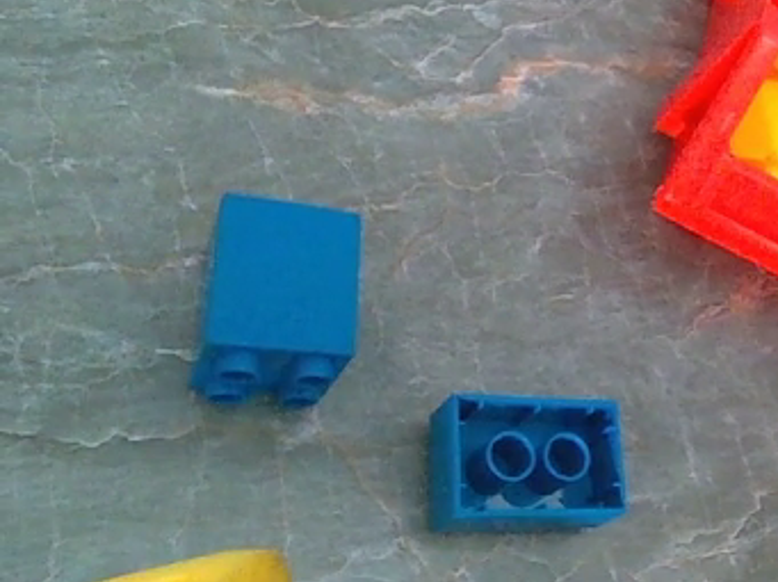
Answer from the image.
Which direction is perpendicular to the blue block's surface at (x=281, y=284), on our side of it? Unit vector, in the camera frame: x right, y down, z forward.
[0.27, -0.40, -0.88]

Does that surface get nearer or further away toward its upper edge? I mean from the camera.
further away

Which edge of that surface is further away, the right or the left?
the right edge

